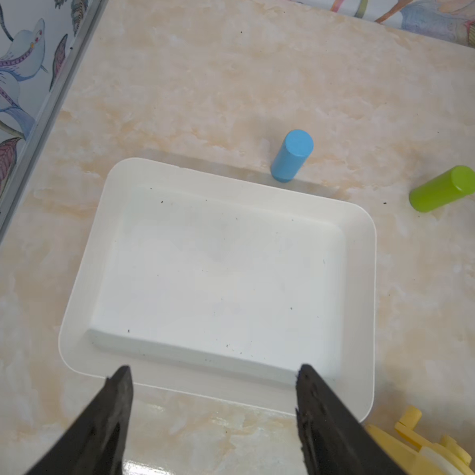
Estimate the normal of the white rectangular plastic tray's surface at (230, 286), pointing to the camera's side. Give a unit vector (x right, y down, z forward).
x=0.14, y=-0.24, z=-0.96
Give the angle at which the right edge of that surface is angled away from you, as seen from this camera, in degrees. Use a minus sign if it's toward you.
7
